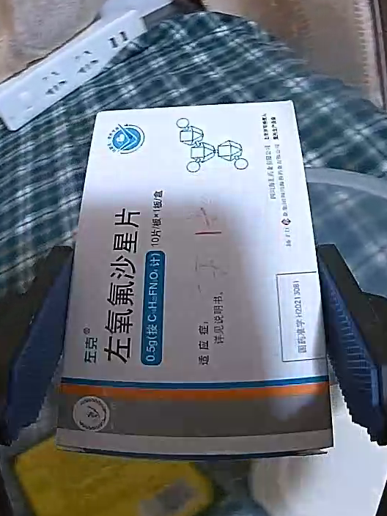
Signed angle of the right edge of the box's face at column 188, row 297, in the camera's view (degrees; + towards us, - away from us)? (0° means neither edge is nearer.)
6
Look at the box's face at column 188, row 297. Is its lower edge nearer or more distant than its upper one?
nearer
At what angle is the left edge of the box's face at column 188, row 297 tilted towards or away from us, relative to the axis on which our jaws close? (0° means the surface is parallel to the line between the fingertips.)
5° away
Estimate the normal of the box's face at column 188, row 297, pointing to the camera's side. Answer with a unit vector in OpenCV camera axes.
x=-0.10, y=-0.39, z=-0.92
